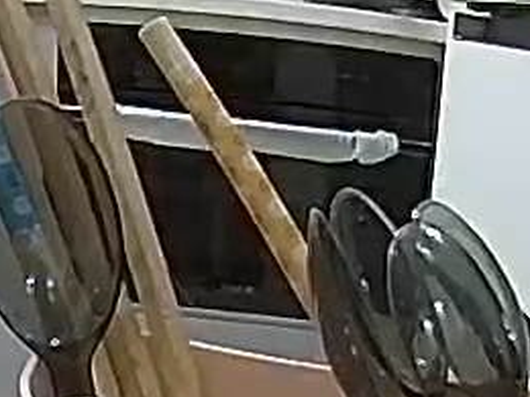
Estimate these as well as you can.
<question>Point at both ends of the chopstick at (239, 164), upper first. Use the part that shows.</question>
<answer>(150, 20) and (321, 311)</answer>
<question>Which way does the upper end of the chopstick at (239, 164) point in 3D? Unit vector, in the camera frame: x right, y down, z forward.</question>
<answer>[-0.47, -0.85, 0.22]</answer>
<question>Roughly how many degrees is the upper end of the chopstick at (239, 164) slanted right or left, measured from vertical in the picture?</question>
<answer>31 degrees left.</answer>
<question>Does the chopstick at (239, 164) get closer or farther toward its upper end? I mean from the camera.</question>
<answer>Farther.</answer>
